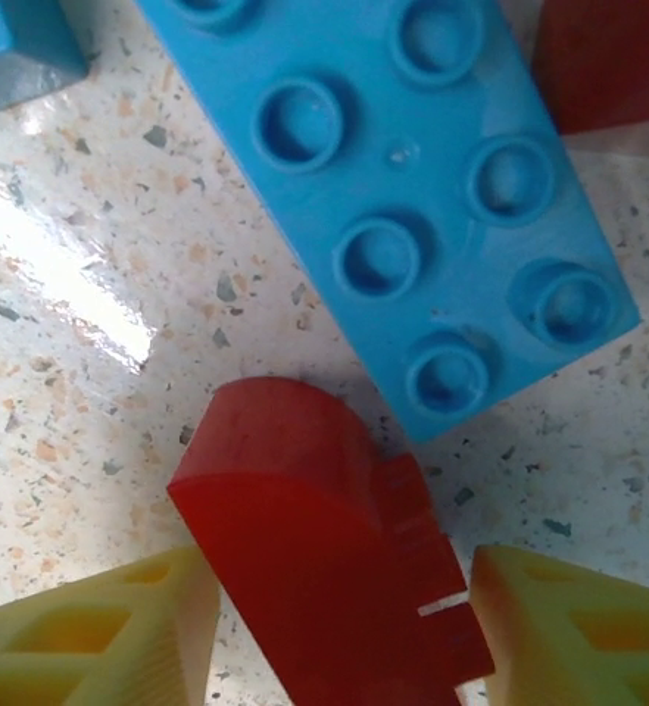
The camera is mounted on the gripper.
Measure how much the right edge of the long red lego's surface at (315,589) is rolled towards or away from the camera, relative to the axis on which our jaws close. Towards by 3 degrees
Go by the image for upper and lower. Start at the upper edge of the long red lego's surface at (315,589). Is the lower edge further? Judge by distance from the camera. Yes
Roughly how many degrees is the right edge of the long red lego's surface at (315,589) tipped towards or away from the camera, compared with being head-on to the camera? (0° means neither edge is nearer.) Towards by 7 degrees
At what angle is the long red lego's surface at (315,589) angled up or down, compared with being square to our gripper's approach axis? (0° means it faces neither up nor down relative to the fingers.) Up by 4 degrees
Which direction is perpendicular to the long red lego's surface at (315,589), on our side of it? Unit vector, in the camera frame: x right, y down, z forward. x=-0.07, y=0.37, z=-0.93
